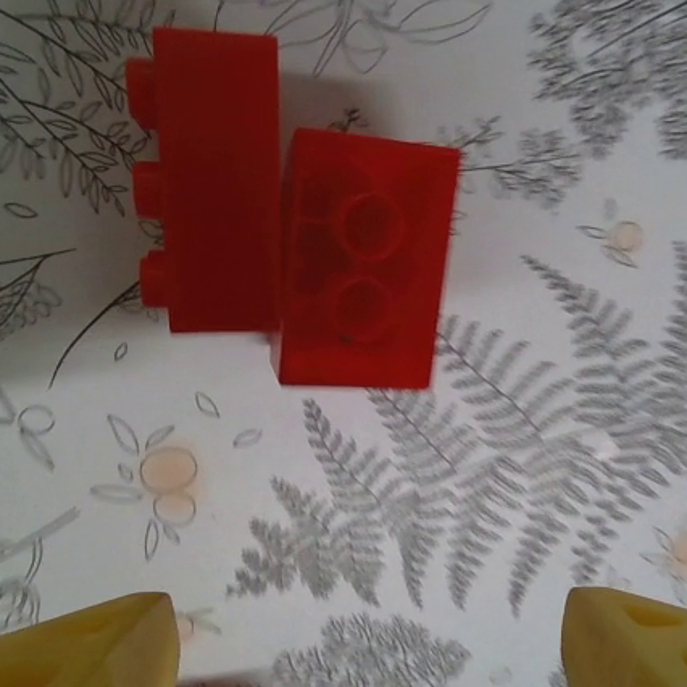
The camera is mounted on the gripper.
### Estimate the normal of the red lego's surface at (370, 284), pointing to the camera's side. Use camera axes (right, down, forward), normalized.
[0.22, 0.19, -0.96]

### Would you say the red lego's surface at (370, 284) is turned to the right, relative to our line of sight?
yes

